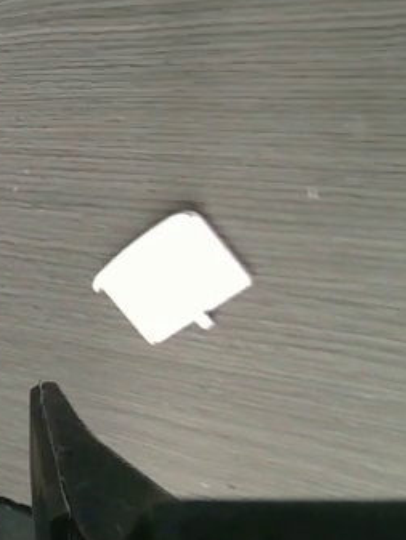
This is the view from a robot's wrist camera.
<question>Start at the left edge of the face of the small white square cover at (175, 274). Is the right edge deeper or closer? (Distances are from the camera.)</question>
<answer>Closer.</answer>
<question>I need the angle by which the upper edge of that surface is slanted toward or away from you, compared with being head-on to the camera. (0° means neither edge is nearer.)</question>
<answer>Toward by 29°.</answer>
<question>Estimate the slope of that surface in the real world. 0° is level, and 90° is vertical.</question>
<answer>6°.</answer>
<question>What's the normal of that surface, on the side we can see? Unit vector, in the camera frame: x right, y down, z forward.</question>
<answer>(-0.25, 0.46, -0.86)</answer>
